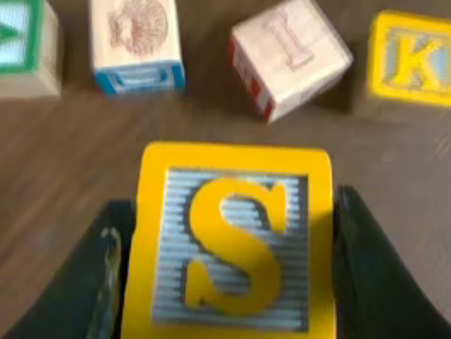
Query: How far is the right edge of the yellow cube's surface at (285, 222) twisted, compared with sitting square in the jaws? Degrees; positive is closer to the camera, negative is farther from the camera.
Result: 0
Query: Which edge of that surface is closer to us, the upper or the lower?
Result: Lower
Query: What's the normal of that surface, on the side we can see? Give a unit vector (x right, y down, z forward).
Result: (0.01, -0.26, -0.97)
